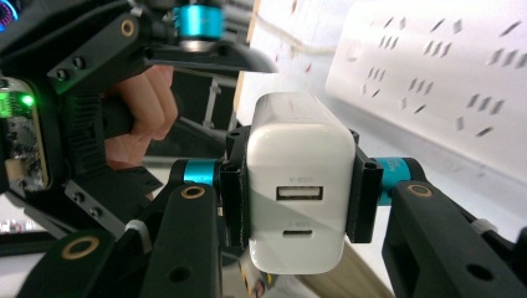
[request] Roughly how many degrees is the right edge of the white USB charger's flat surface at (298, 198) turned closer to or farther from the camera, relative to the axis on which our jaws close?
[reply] 1° closer.
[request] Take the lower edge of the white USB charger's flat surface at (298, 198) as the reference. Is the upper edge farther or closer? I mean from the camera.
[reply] Closer.
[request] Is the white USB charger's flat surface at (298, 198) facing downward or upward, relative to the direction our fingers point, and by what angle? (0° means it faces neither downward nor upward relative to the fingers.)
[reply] 2° down.
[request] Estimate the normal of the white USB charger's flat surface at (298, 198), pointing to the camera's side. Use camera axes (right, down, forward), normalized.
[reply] (-0.02, 0.34, -0.94)
